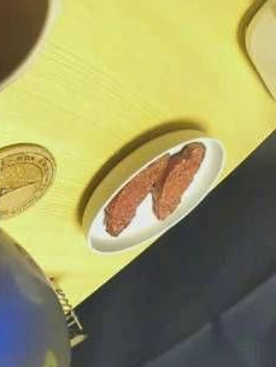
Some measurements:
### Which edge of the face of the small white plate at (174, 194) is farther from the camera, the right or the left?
the right edge

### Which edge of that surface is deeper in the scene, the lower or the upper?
the lower edge

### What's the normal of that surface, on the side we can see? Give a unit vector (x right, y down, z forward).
(0.62, 0.64, -0.46)

